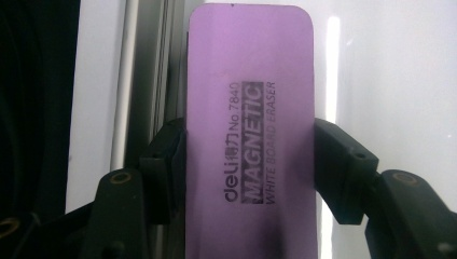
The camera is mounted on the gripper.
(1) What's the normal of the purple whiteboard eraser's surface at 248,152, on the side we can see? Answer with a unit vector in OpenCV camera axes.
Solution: x=0.00, y=-0.06, z=-1.00
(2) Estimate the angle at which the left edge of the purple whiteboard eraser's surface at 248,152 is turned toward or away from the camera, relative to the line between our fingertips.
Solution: 1° away
